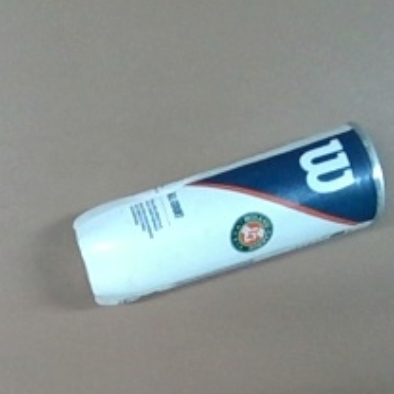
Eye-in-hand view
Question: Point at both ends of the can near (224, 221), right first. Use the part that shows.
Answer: (381, 169) and (85, 268)

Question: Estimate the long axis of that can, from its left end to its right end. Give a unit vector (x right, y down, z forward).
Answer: (0.94, -0.29, 0.16)

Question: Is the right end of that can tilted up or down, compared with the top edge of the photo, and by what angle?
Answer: 18 deg up

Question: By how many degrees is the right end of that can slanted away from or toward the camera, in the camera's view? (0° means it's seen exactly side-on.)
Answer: 11 deg away from the camera

